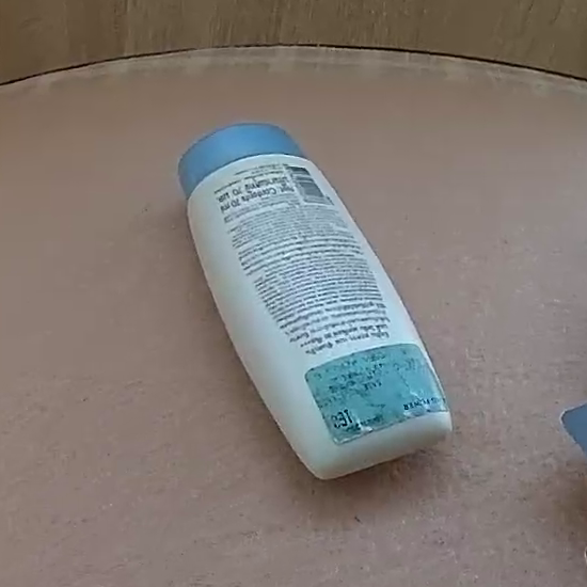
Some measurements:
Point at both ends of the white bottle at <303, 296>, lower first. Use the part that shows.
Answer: <387, 468> and <224, 126>
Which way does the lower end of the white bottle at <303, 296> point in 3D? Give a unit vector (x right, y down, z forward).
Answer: [0.33, 0.67, -0.66]
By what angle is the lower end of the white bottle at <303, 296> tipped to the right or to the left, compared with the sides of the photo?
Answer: to the right by 26°
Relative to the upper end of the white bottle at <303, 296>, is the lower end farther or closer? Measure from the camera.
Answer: closer
